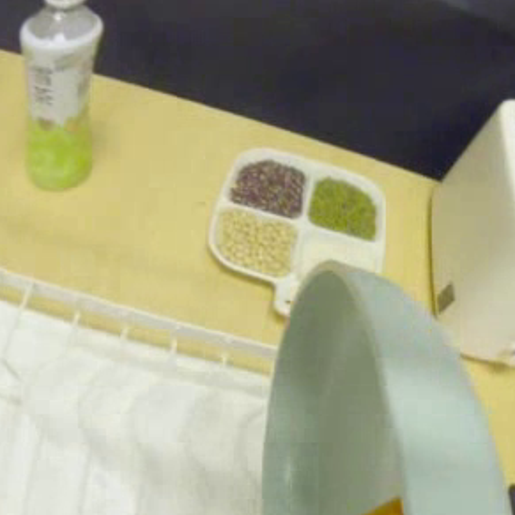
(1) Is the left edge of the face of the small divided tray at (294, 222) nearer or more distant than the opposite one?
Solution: Nearer
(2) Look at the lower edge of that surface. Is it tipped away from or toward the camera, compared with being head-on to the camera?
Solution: Toward
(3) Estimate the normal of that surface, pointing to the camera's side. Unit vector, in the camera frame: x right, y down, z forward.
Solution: [0.19, -0.58, -0.79]
